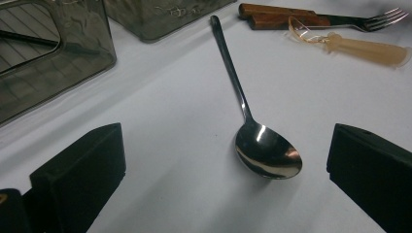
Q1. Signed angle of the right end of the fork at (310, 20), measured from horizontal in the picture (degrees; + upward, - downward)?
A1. -3

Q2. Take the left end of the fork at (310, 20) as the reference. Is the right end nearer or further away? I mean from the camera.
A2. Further away.

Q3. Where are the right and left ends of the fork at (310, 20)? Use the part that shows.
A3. (404, 24) and (238, 16)

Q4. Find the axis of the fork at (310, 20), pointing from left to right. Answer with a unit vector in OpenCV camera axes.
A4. x=0.97, y=-0.07, z=0.25

